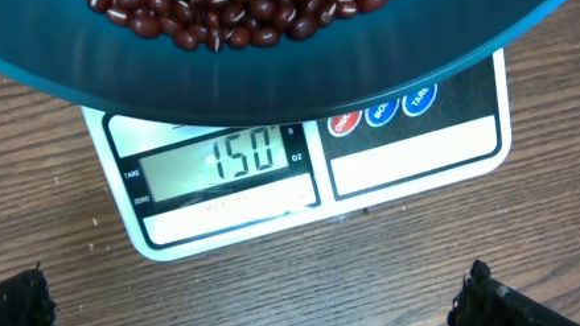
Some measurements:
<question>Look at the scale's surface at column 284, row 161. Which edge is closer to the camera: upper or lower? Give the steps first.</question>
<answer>Normal (right, down, forward): [0.14, 0.28, -0.95]
Result: Upper</answer>
